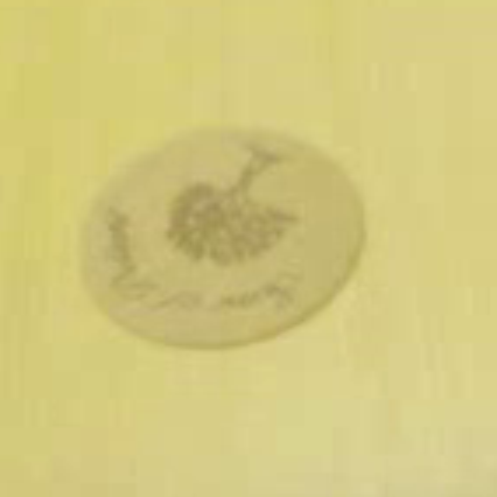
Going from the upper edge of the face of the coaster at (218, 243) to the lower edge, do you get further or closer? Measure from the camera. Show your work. Normal (right, down, forward): x=-0.20, y=-0.47, z=-0.86
Result: Closer.
